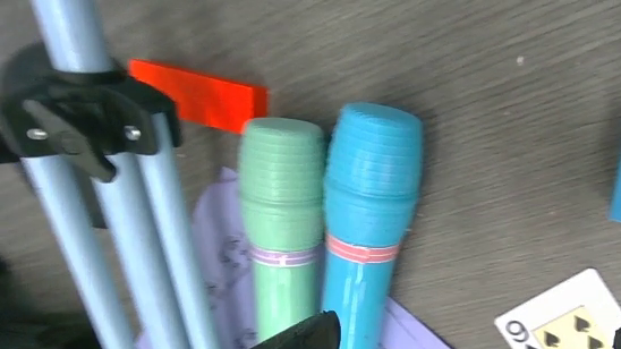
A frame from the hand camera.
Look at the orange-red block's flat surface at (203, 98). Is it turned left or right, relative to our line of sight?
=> left
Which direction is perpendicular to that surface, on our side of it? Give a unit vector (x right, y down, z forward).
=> [-0.55, 0.13, -0.83]
